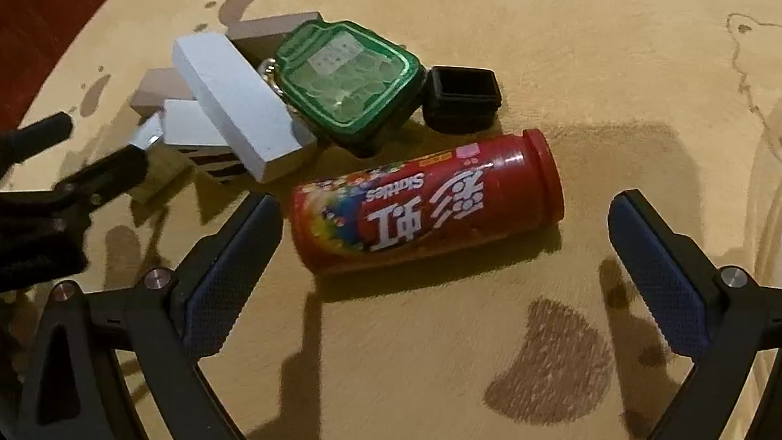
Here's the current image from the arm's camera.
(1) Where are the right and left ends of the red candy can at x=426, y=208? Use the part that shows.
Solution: x=556, y=169 and x=293, y=238
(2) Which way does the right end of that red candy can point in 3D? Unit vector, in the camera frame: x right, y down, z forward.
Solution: (0.95, -0.24, -0.19)
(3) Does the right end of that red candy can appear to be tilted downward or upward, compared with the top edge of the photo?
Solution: upward
